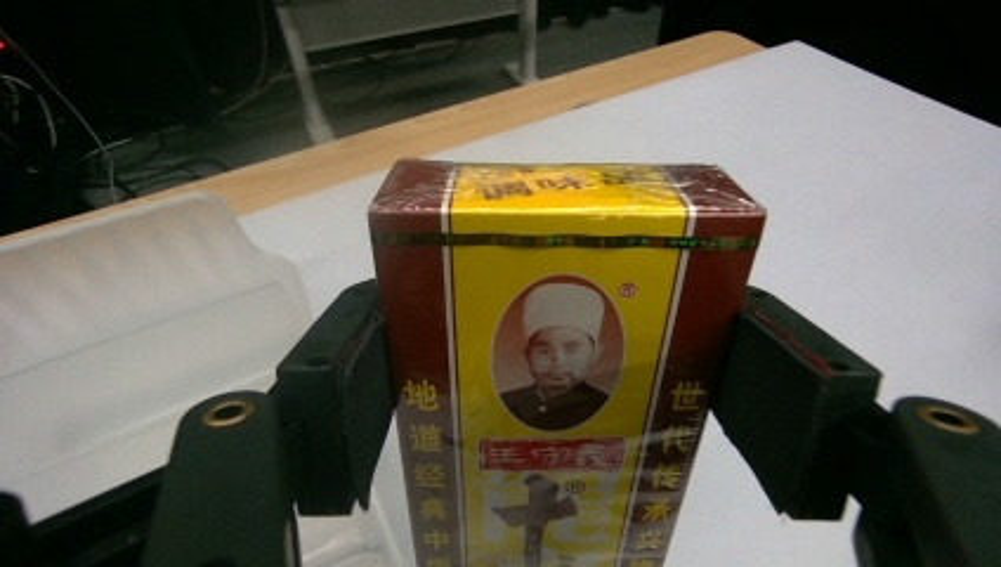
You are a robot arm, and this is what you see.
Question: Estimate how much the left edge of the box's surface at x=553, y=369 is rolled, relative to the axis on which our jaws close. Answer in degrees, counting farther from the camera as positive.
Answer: 0

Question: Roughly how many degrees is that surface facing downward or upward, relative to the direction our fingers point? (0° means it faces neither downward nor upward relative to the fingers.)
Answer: down by 8°

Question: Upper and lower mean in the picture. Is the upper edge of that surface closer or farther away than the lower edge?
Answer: closer

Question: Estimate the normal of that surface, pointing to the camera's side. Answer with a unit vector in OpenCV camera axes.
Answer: x=0.01, y=0.43, z=-0.90

